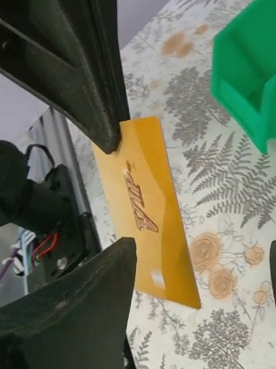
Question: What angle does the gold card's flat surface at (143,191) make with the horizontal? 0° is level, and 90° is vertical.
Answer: 42 degrees.

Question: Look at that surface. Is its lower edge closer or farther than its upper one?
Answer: Farther.

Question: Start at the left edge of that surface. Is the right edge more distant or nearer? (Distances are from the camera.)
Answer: Nearer.

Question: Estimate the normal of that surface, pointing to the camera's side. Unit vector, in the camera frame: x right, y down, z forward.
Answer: [-0.81, 0.24, -0.54]

